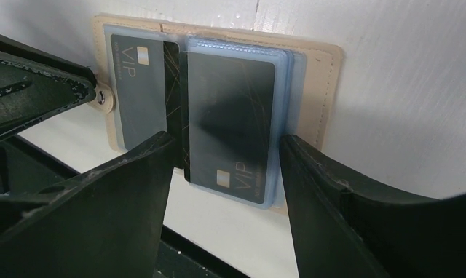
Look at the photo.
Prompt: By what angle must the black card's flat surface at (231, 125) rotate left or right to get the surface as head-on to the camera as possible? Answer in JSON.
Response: {"turn": "right", "degrees": 26}

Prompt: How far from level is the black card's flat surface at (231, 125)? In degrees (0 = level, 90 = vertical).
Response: 2°

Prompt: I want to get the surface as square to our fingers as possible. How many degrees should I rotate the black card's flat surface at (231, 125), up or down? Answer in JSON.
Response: {"turn": "down", "degrees": 28}

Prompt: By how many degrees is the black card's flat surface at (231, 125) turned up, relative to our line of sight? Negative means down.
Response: -26

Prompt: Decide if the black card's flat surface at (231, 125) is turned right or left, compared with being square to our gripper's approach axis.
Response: left

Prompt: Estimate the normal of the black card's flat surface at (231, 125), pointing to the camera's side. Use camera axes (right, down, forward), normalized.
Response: (-0.40, 0.44, -0.80)

